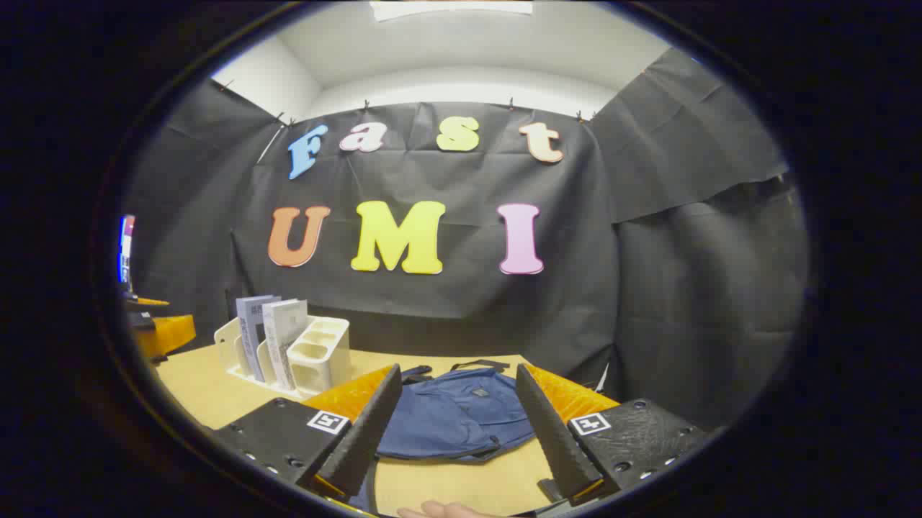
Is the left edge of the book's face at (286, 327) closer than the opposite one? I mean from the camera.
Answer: Yes.
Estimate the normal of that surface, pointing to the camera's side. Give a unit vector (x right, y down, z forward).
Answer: (0.99, 0.04, 0.17)
